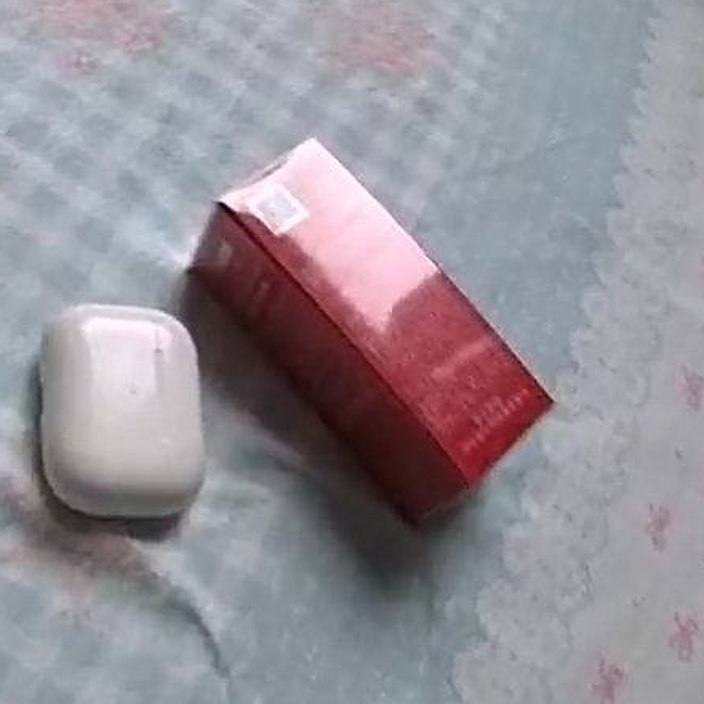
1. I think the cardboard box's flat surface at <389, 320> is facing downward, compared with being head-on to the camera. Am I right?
no
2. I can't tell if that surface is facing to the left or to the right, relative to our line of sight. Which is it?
to the right
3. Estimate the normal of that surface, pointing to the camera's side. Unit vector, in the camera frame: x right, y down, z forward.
(0.32, -0.38, -0.87)
